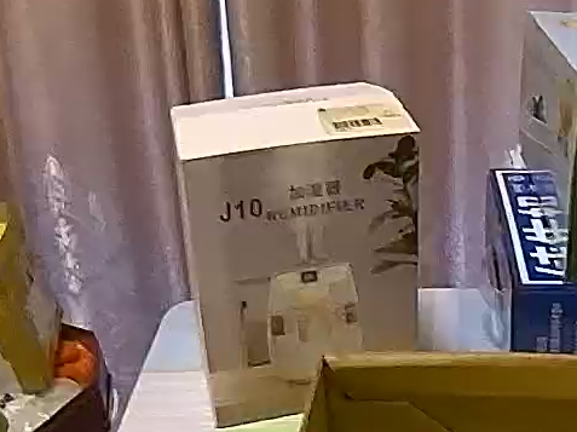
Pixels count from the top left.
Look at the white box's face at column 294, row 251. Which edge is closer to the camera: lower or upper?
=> Upper.
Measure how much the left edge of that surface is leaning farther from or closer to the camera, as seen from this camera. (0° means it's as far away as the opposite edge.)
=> Closer by 9 degrees.
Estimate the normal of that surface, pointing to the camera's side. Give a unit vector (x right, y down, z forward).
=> x=0.14, y=0.33, z=-0.93
